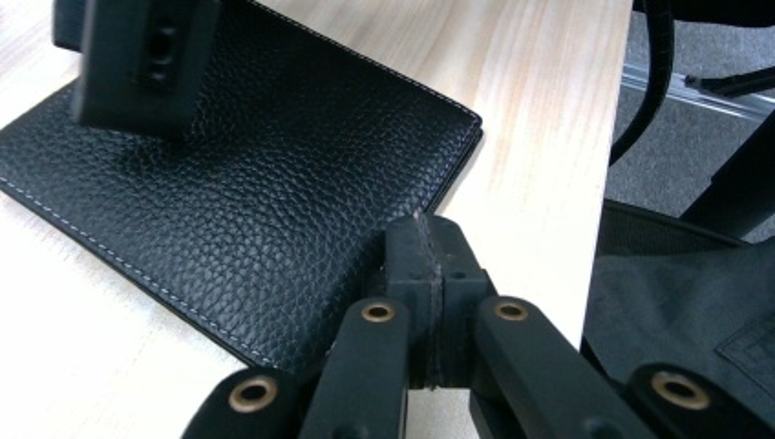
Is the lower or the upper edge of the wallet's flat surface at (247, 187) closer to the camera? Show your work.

Normal (right, down, forward): (0.07, -0.46, -0.88)
Result: lower

